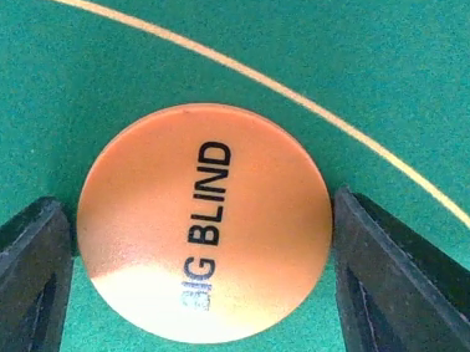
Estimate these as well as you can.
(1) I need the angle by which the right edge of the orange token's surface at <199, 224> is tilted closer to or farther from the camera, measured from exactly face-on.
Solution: Farther by 1°
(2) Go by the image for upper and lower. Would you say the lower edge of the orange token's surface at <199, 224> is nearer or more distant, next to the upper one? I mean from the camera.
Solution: More distant
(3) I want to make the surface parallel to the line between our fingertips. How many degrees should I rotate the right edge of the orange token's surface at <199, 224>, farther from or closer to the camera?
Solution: Turn it closer to the camera by 1°
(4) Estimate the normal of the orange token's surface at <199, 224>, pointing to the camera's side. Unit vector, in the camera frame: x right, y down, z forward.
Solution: x=0.08, y=0.36, z=-0.93
